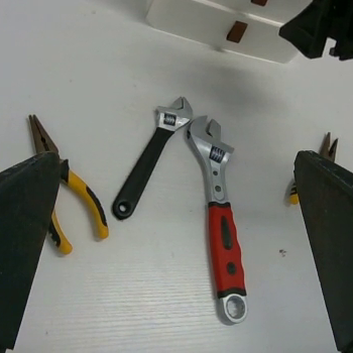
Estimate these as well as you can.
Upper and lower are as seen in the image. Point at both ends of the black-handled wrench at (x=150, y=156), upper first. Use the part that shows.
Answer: (x=183, y=97) and (x=116, y=218)
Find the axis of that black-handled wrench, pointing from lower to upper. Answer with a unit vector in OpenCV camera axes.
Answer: (0.38, -0.78, 0.49)
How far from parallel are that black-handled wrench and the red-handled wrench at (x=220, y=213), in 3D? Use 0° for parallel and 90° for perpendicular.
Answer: 29°
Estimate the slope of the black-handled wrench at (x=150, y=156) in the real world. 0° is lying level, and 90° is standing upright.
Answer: 0°
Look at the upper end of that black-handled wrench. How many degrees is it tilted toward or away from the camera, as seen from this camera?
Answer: away from the camera by 31°
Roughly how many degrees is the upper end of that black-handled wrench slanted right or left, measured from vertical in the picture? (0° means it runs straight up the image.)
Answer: right by 29°
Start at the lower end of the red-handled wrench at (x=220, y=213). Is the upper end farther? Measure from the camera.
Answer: yep
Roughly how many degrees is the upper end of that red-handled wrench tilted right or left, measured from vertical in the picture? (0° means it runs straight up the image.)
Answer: left by 9°
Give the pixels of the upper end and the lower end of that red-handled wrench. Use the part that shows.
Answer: (x=205, y=115) and (x=236, y=322)
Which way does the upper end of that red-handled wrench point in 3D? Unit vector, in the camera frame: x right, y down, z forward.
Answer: (-0.09, -0.92, 0.39)
